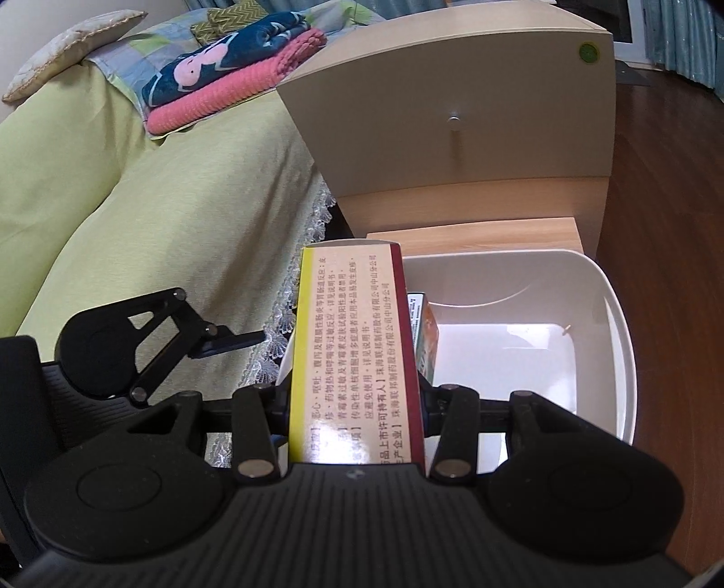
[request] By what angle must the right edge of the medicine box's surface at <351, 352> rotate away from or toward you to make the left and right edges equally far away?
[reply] Turn it away from me by 4°
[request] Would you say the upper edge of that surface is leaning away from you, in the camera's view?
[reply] Yes
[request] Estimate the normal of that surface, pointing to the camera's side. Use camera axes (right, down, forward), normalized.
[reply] x=-0.04, y=-0.60, z=-0.80
